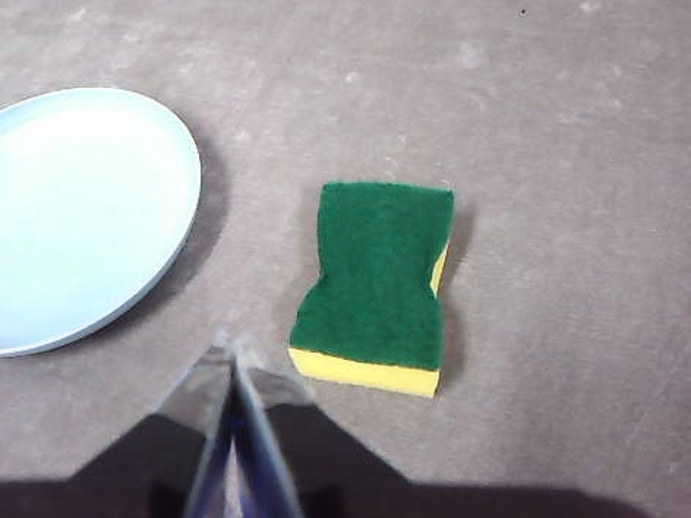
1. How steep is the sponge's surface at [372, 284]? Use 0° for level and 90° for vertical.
4 deg
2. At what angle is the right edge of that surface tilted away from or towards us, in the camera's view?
7 deg towards
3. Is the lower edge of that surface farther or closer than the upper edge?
closer
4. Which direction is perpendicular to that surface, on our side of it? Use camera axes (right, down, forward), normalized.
[-0.13, -0.53, -0.84]
